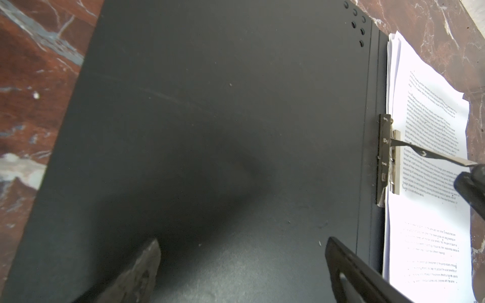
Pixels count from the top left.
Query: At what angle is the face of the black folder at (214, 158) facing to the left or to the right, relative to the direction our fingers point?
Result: 26 degrees right
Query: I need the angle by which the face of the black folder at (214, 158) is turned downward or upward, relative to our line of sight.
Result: 3 degrees up
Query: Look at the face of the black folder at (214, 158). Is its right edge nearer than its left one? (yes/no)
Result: No
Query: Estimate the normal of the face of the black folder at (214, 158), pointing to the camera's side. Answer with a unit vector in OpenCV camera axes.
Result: [0.40, -0.08, -0.91]
